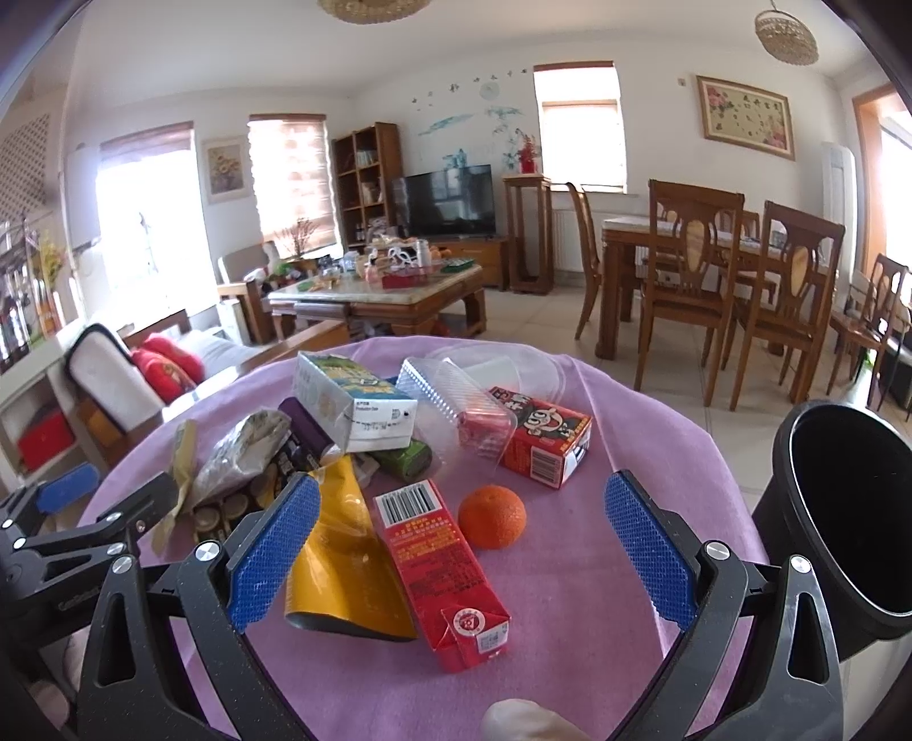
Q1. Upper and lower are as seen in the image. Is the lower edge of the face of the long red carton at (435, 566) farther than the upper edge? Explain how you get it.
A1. Normal (right, down, forward): x=-0.07, y=-0.86, z=-0.51
Result: no

